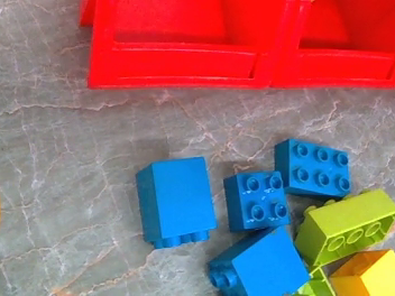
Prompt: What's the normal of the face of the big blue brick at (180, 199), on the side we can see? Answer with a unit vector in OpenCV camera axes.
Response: (0.34, -0.21, -0.92)

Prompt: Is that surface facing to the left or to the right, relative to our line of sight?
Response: to the right

